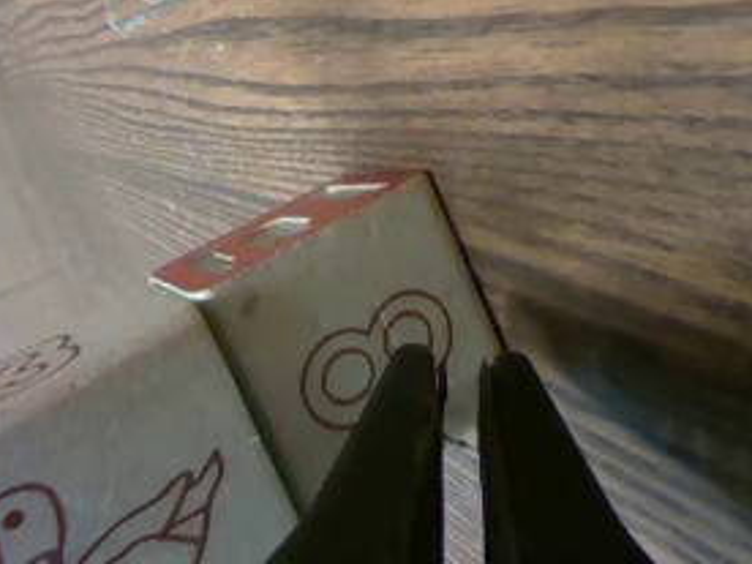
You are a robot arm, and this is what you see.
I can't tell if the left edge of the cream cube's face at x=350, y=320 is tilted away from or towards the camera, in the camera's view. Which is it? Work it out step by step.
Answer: Normal (right, down, forward): [0.38, 0.04, -0.92]
Result: towards
